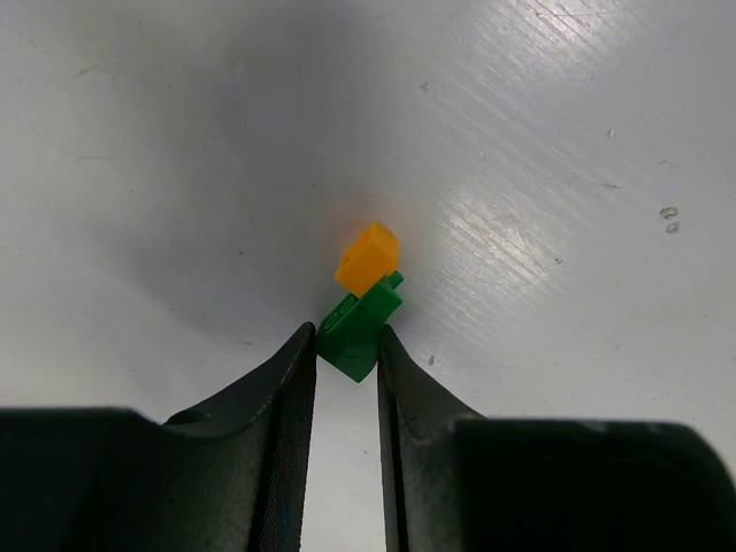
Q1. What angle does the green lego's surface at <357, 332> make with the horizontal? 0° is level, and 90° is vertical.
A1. 2 degrees.

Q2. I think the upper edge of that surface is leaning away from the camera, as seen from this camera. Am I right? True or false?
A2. False.

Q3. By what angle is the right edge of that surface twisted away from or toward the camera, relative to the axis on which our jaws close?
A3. 0 degrees.

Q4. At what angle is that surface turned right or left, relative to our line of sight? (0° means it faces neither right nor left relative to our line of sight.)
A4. Left by 2 degrees.

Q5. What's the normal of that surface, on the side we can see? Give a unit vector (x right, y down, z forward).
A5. x=-0.01, y=0.45, z=-0.89

